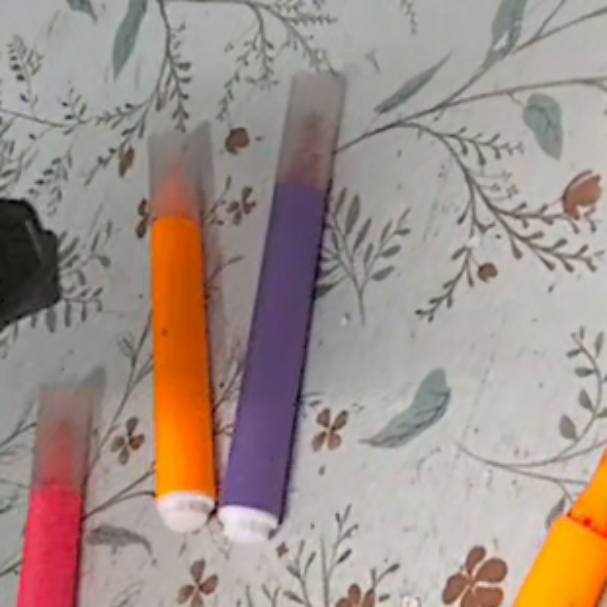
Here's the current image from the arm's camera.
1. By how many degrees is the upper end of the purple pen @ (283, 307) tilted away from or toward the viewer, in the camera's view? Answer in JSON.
{"direction": "away", "degrees": 28}
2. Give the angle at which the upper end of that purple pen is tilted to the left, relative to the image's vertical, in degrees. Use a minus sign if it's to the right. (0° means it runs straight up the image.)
-8
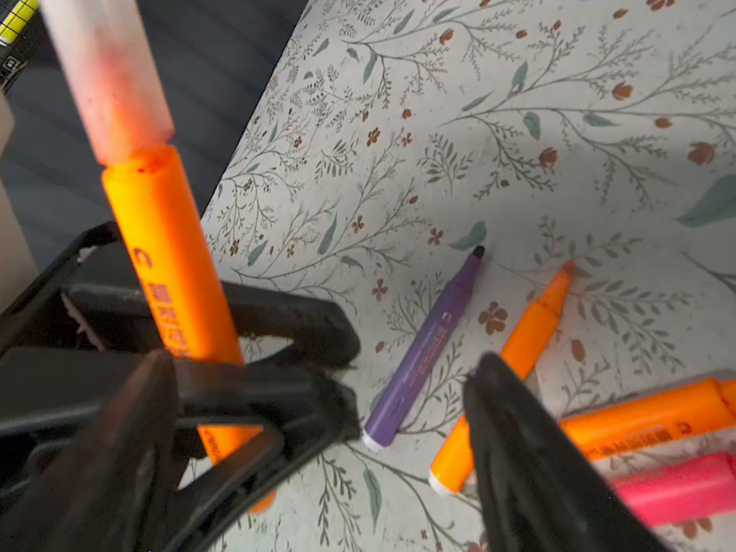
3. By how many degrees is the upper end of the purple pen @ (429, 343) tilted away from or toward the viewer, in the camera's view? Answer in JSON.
{"direction": "toward", "degrees": 9}
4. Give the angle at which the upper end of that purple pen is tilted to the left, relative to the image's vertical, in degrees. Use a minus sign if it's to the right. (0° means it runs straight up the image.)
-29
